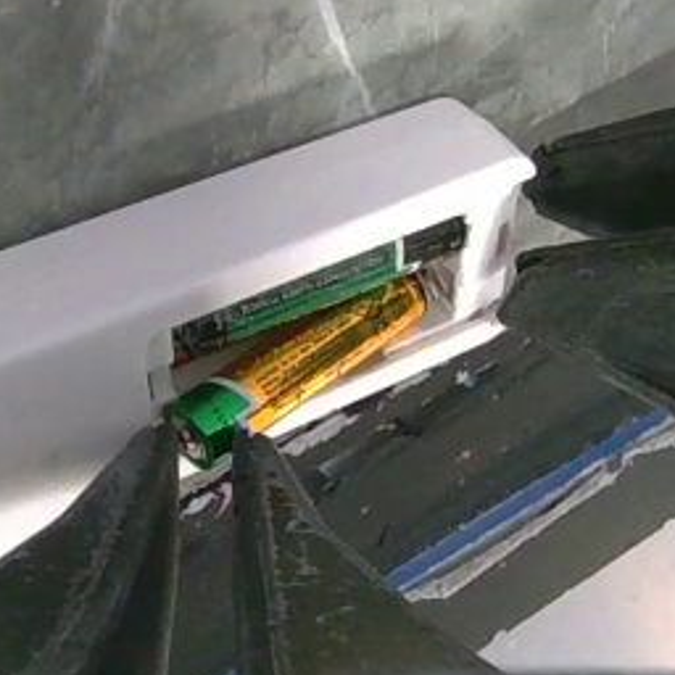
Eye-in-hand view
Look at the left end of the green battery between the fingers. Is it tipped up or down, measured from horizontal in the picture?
down
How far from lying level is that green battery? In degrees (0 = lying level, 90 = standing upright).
1 deg
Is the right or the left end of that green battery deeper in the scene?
right
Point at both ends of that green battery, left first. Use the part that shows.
column 172, row 349 and column 467, row 229
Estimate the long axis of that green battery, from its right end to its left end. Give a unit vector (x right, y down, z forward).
(-0.85, 0.36, -0.37)
